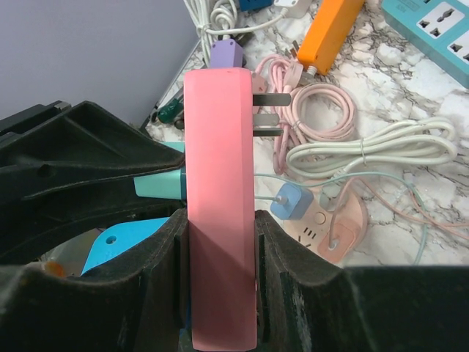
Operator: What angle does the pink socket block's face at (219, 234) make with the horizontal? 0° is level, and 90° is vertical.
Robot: 37 degrees
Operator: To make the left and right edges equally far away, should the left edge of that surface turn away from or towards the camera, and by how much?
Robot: Turn it towards the camera by 7 degrees
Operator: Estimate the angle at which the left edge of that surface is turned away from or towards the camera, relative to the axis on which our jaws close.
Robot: Away by 3 degrees
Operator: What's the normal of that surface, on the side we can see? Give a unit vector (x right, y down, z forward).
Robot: x=-0.06, y=0.00, z=-1.00
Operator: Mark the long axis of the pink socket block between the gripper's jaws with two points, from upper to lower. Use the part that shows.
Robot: (218, 68) and (224, 351)
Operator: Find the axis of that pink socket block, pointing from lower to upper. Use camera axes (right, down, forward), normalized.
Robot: x=-0.02, y=-1.00, z=0.01
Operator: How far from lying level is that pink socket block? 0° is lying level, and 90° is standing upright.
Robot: 12 degrees
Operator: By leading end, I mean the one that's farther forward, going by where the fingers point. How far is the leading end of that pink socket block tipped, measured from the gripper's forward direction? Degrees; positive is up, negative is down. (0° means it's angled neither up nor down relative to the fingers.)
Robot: 40
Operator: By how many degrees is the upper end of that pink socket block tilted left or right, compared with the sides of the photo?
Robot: Left by 1 degree
